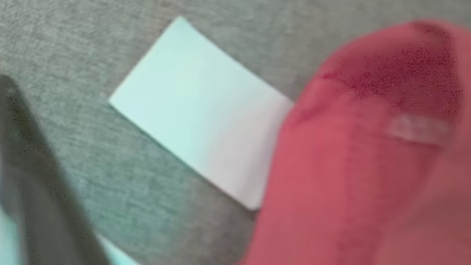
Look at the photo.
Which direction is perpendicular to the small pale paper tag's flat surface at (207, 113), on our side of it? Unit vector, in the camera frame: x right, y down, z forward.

x=0.51, y=-0.21, z=-0.84

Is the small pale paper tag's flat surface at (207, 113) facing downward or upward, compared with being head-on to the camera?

up

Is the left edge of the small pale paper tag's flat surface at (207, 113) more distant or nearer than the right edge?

nearer

